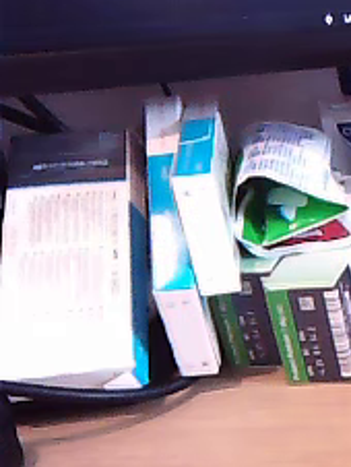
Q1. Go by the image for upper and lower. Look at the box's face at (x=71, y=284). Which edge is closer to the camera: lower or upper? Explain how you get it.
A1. Normal (right, down, forward): x=-0.30, y=-0.65, z=-0.70
Result: the lower edge

